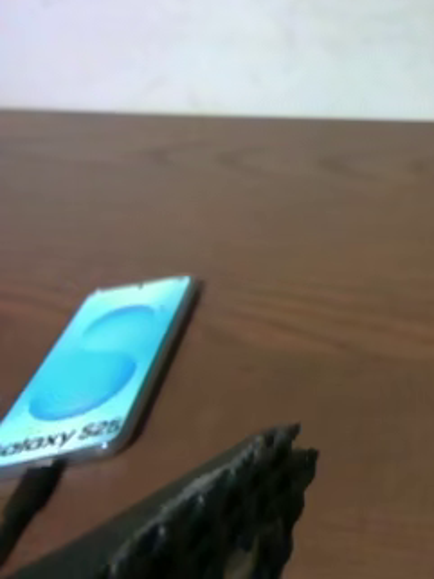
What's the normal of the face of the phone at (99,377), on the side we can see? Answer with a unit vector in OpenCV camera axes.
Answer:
x=-0.36, y=-0.78, z=-0.51
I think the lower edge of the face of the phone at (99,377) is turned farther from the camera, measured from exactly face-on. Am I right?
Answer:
Nope.
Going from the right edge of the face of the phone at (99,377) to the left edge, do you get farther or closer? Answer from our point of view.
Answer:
Farther.
